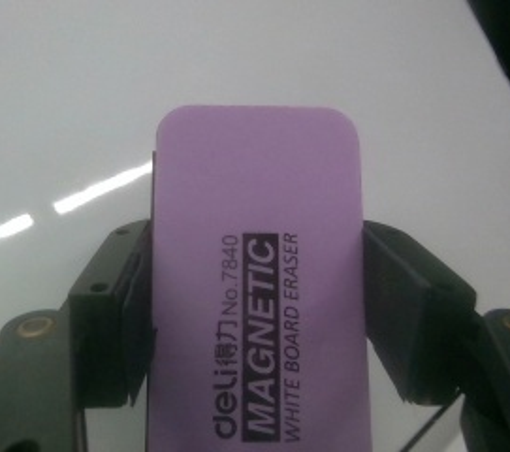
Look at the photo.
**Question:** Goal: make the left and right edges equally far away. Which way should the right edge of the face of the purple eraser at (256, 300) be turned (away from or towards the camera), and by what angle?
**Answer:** turn it 7° towards the camera

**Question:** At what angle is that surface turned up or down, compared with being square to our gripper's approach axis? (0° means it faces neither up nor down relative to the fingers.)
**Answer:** 27° up

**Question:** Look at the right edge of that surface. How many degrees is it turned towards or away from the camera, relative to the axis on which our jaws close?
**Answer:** 2° away from the camera

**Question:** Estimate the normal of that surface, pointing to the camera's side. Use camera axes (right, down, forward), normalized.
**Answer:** x=0.13, y=-0.15, z=-0.98

